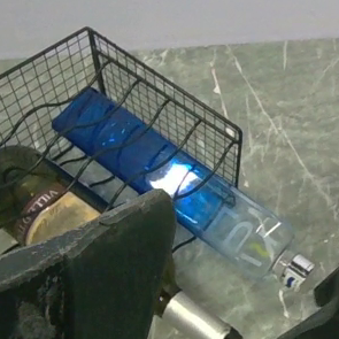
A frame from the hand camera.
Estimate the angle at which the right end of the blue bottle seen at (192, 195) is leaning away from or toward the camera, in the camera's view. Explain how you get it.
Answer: Ends: right (305, 280); left (69, 102)
Axis, left to right (right, down, forward): (0.71, 0.56, -0.43)
Result: toward by 24 degrees
